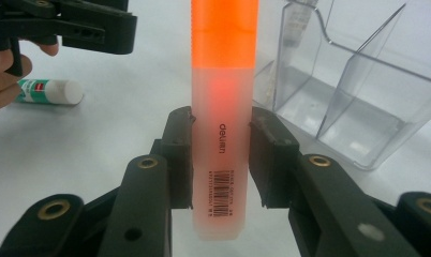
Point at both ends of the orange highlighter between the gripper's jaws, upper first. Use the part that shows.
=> (225, 0) and (219, 240)
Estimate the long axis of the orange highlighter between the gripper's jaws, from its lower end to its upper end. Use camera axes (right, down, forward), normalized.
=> x=0.02, y=-0.99, z=-0.17
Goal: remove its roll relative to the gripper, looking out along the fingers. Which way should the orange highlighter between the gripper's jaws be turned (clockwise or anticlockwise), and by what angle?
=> 0°
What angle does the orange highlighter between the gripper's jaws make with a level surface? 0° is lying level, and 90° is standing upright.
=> 44°
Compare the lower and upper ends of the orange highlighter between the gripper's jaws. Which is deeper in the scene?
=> Lower
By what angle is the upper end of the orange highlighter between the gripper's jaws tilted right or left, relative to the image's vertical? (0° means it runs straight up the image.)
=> Right by 1°
